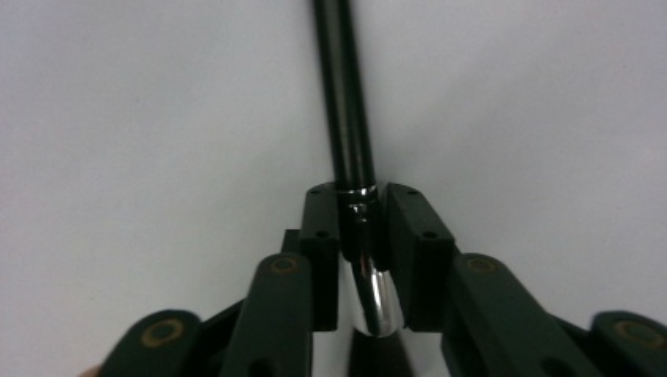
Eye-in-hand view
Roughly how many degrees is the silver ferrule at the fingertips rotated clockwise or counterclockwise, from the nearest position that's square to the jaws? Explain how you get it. Ends: upper [358, 188]; lower [378, 337]
Axis, lower to upper (right, down, forward): [-0.14, -0.97, -0.18]
Fingers: [0.00, -0.32, 0.95]
Result: Counterclockwise by 9°.
